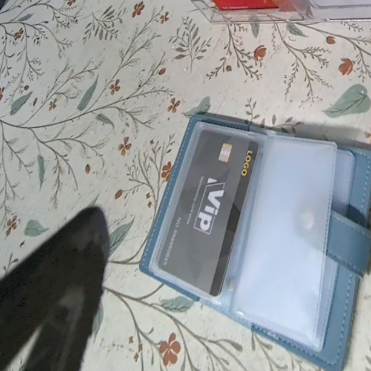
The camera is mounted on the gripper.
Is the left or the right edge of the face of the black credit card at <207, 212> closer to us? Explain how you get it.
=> Normal (right, down, forward): (-0.66, -0.16, -0.73)
Result: the right edge
